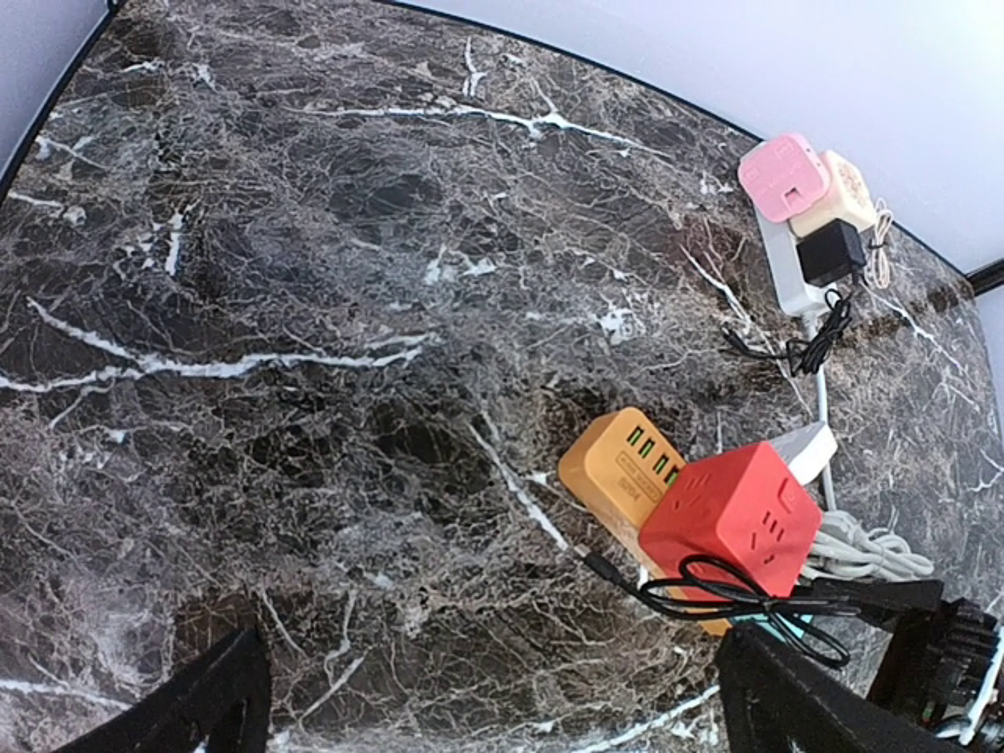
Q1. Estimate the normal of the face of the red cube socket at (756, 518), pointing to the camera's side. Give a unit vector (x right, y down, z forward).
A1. [0.34, -0.29, -0.90]

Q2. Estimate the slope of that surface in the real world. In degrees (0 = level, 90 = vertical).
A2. 1 deg

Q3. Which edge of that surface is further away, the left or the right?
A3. right

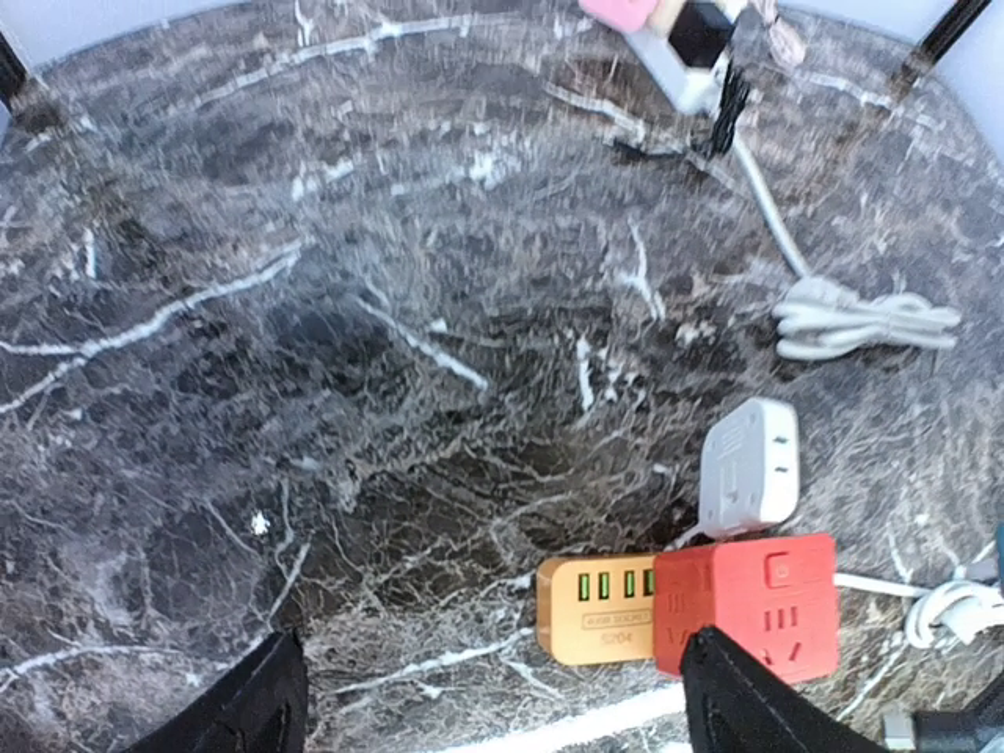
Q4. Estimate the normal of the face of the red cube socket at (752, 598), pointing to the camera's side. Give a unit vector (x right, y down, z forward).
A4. [0.09, -0.35, -0.93]

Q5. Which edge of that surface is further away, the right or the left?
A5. right

